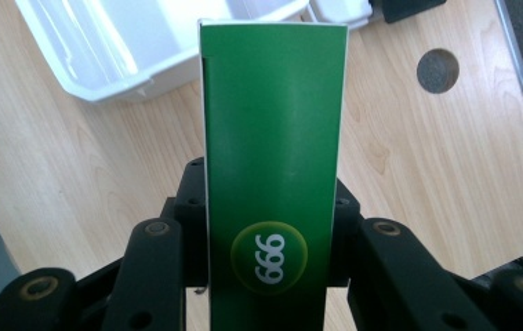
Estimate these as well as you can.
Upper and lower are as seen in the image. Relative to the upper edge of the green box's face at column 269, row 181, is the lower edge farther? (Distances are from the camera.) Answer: yep
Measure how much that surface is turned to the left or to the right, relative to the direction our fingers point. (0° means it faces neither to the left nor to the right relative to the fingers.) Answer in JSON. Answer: {"direction": "left", "degrees": 1}
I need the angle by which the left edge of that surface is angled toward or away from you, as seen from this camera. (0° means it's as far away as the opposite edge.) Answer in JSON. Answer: {"direction": "toward", "degrees": 7}
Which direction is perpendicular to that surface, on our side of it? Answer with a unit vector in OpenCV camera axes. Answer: x=0.09, y=0.24, z=-0.97
